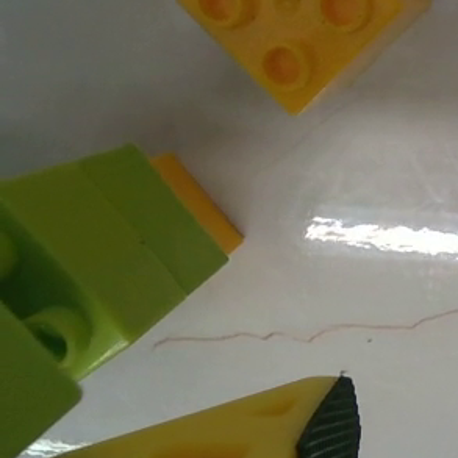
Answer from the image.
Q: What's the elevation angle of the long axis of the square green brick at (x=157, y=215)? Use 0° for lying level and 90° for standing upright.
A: 2 degrees
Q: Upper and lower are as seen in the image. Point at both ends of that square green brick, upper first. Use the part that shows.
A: (x=100, y=148) and (x=210, y=277)
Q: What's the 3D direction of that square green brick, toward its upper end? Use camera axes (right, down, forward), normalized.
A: [-0.61, -0.79, -0.08]
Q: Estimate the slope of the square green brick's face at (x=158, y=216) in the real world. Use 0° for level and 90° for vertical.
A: 89 degrees
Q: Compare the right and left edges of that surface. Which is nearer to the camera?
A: left
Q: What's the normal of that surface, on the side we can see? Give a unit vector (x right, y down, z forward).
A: [0.68, -0.46, -0.57]
